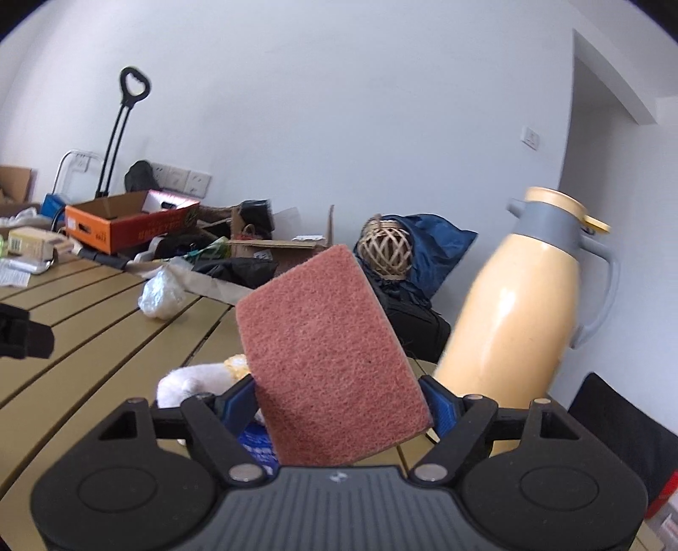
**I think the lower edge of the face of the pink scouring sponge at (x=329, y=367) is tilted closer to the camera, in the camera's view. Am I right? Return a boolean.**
true

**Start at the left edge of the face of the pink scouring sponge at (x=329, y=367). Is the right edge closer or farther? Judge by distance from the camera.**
closer

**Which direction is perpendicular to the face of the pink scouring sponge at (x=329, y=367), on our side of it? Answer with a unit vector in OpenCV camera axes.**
(-0.21, -0.42, -0.88)

